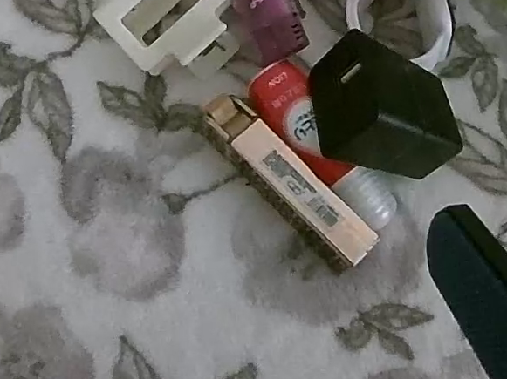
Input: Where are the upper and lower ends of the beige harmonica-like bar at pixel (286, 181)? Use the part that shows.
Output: (210, 101) and (362, 261)
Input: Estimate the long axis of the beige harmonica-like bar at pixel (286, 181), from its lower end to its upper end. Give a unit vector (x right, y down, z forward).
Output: (-0.66, -0.73, 0.20)
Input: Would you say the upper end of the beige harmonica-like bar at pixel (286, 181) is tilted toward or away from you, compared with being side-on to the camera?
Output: Away
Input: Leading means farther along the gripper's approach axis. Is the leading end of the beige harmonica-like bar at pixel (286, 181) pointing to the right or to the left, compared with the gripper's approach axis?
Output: Left
